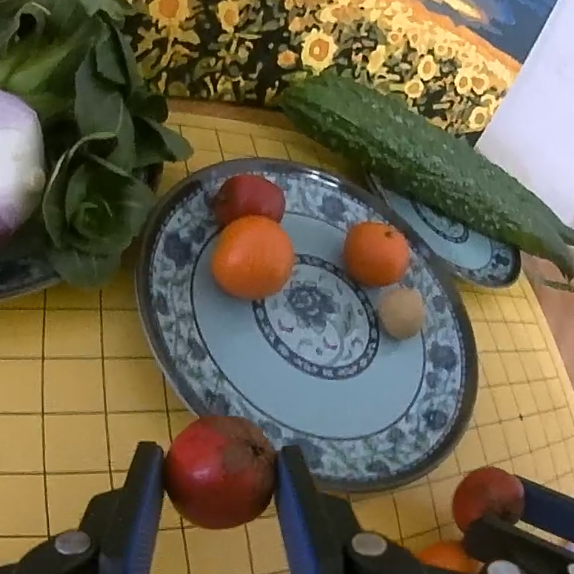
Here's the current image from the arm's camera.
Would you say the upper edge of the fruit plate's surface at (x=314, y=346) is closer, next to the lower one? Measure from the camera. no
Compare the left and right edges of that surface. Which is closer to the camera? the left edge
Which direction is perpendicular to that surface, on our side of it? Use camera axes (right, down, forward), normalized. x=0.41, y=-0.55, z=-0.72
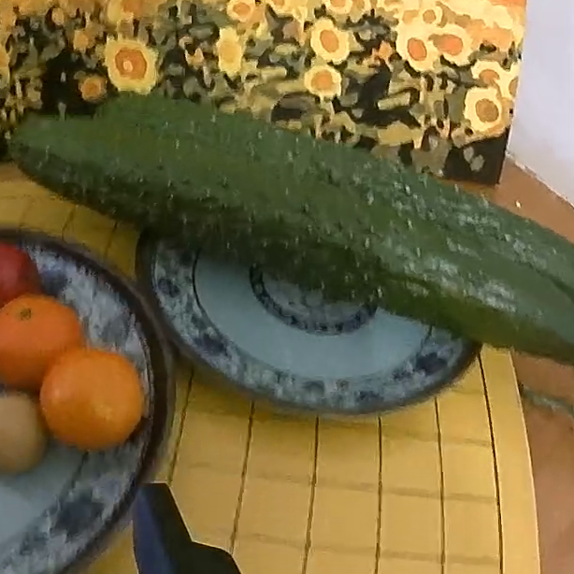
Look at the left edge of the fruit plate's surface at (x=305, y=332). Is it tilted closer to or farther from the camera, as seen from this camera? closer to the camera
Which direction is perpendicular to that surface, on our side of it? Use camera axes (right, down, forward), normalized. x=0.12, y=-0.72, z=-0.69
